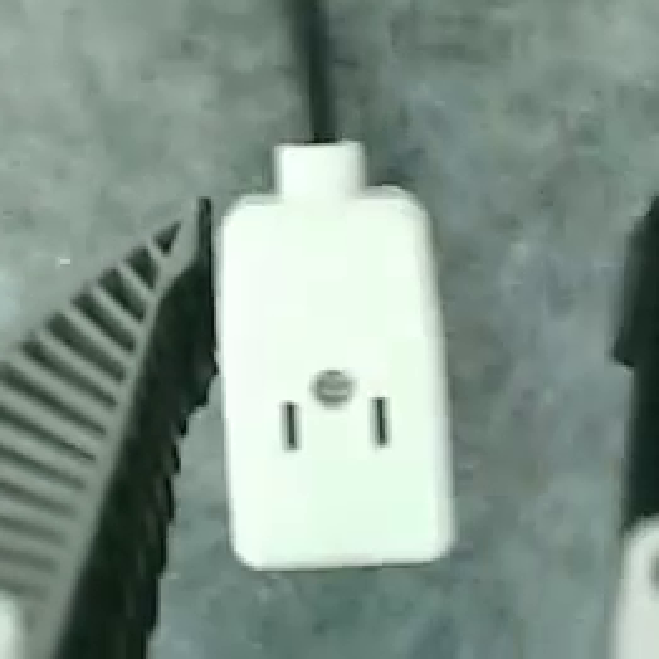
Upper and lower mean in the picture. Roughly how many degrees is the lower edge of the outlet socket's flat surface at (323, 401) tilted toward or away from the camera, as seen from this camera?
away from the camera by 20°
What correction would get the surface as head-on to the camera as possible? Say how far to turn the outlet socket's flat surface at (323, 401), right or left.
turn it left by 3°
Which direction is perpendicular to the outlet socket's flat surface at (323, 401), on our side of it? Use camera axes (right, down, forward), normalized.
(0.06, 0.29, -0.95)
